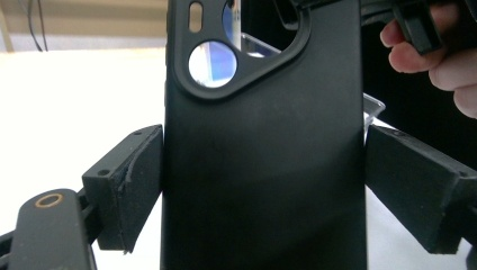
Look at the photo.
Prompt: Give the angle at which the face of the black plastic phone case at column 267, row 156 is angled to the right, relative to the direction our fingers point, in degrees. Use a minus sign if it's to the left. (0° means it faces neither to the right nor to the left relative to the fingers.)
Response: 1

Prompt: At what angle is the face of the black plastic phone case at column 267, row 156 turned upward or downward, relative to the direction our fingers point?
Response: 25 degrees upward

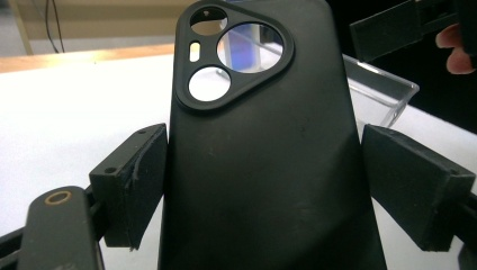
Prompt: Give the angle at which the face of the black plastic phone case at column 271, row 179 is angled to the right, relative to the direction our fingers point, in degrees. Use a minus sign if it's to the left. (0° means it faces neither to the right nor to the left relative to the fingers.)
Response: -3

